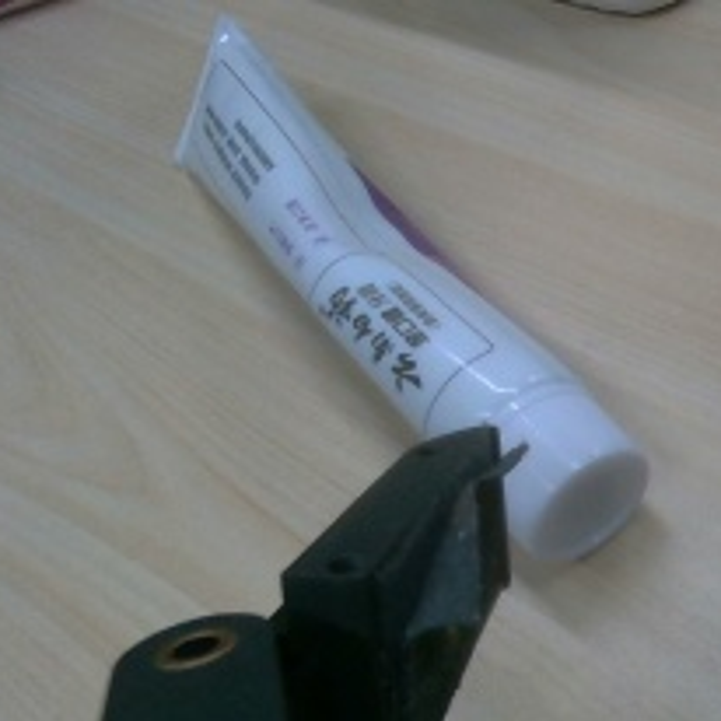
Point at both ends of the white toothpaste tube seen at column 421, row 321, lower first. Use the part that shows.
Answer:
column 621, row 526 and column 165, row 58
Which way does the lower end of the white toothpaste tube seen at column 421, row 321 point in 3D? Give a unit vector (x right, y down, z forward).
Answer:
x=0.42, y=0.53, z=-0.73
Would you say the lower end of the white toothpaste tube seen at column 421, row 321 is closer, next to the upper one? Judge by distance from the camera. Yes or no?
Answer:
yes
